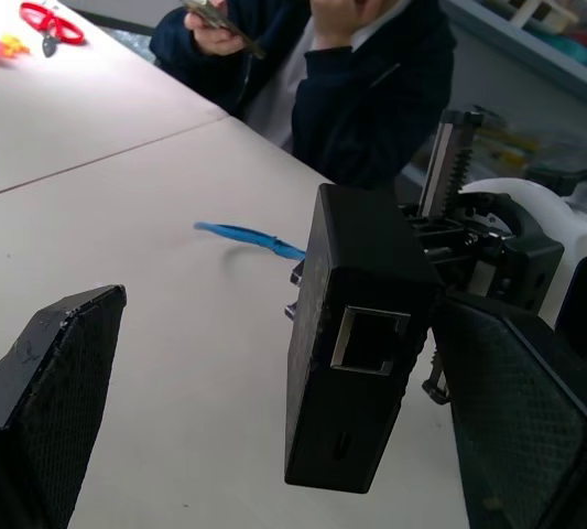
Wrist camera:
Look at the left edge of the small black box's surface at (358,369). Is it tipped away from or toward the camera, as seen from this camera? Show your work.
Normal (right, down, forward): x=0.08, y=0.36, z=-0.93
Result: toward
